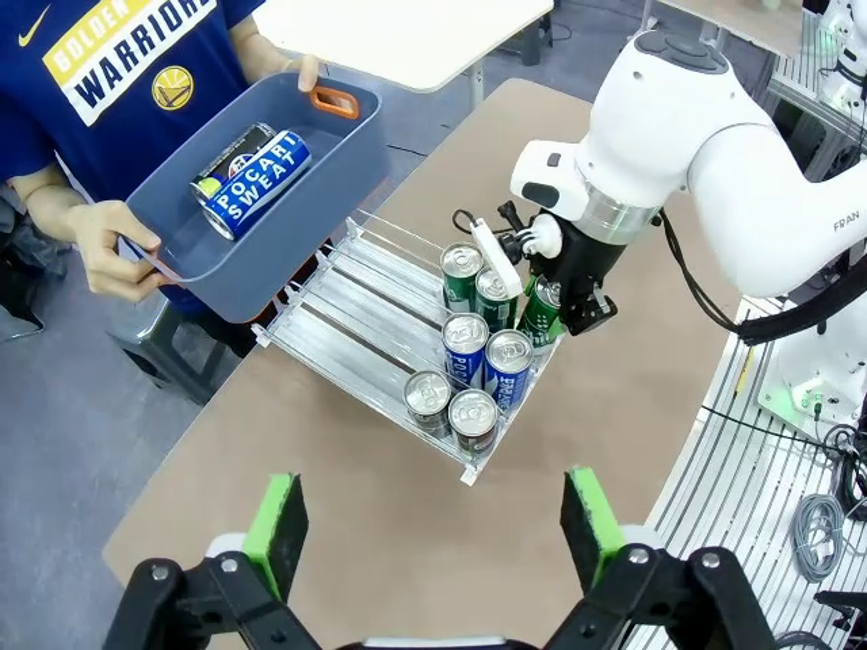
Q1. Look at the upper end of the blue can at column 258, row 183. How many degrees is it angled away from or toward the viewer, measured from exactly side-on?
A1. Away by 14°.

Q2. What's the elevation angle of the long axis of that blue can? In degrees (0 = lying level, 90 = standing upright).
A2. 3°.

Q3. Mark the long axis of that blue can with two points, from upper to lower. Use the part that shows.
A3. column 302, row 140 and column 216, row 227

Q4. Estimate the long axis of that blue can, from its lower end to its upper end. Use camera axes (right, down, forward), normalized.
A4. [0.60, -0.76, 0.26]

